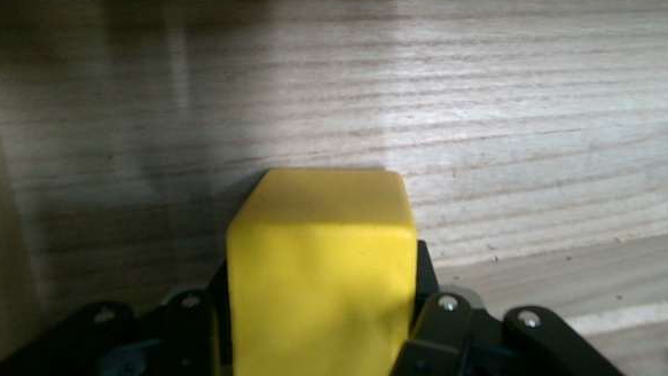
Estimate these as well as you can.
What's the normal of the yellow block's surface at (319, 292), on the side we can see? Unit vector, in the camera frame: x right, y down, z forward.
x=-0.03, y=0.32, z=-0.95
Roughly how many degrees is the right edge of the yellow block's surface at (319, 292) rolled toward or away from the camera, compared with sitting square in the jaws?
2° away
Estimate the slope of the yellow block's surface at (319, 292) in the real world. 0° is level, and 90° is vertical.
10°
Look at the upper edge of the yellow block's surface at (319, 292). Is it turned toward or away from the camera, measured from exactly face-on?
toward
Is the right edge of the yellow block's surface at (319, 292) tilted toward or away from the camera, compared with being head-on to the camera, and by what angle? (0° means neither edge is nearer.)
3° toward
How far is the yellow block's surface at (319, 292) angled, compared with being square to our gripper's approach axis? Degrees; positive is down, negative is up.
1
